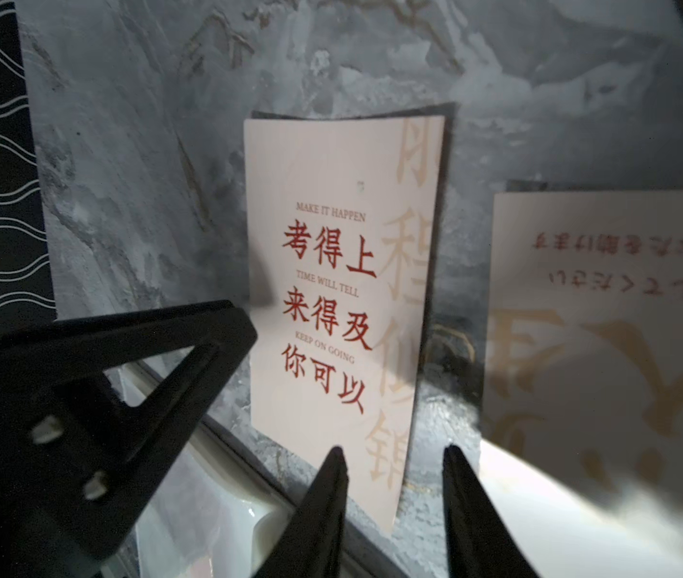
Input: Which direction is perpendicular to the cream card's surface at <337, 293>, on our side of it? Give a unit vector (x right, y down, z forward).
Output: x=-0.66, y=0.17, z=-0.73
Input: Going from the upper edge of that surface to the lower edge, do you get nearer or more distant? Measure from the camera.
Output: More distant.
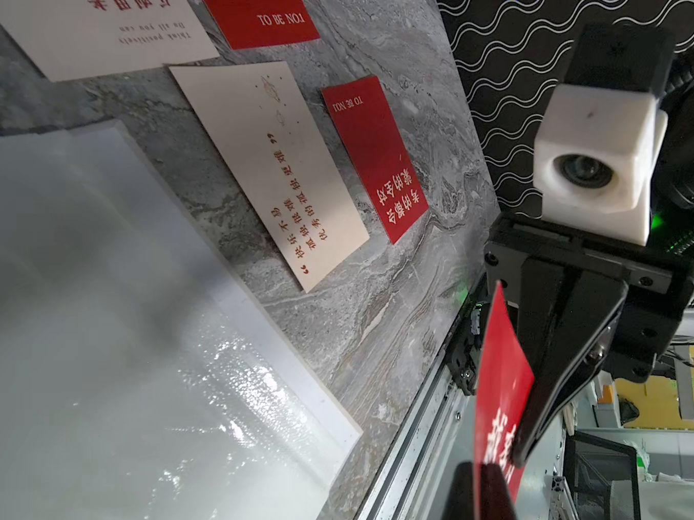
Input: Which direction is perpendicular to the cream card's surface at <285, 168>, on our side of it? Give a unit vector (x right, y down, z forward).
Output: x=0.71, y=-0.18, z=-0.68
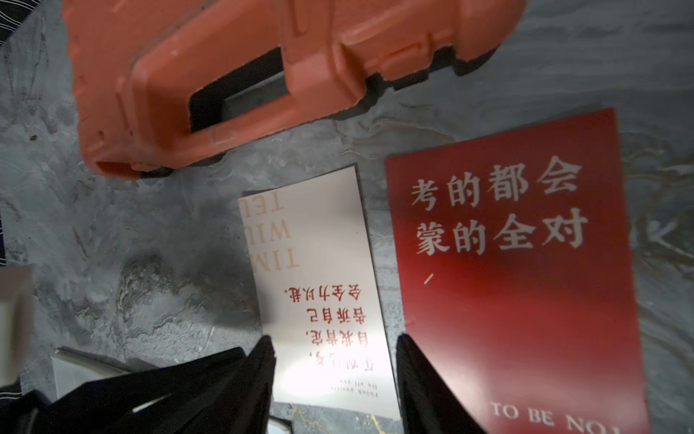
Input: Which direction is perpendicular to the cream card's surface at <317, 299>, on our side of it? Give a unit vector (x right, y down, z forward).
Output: x=-0.37, y=0.08, z=-0.92
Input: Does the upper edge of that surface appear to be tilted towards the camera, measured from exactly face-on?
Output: Yes.
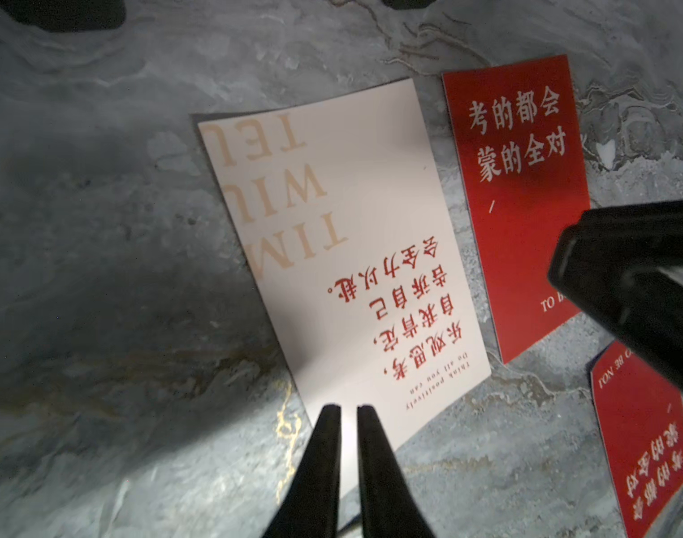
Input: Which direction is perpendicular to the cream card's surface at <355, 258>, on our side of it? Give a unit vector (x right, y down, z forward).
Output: x=0.36, y=0.05, z=-0.93
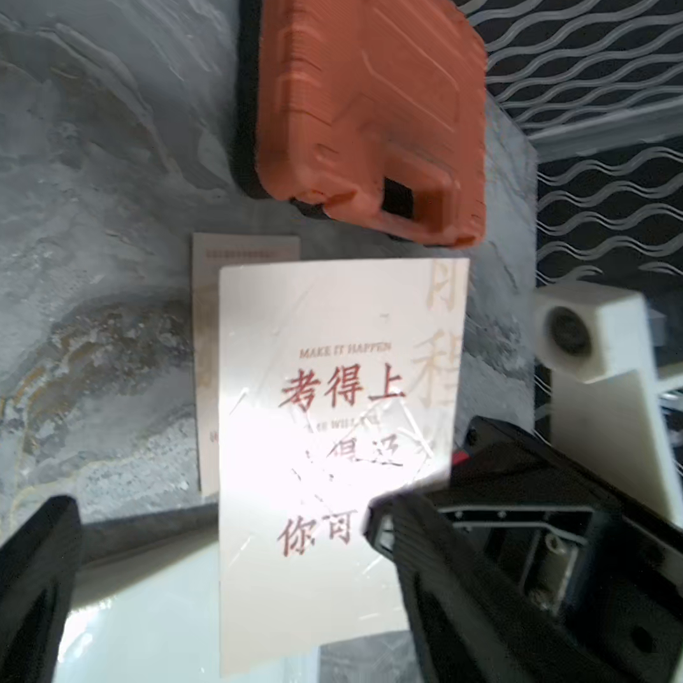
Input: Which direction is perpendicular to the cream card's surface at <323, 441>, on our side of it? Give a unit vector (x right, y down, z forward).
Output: x=0.44, y=0.29, z=-0.85
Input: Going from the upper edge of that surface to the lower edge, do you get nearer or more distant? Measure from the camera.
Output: More distant.
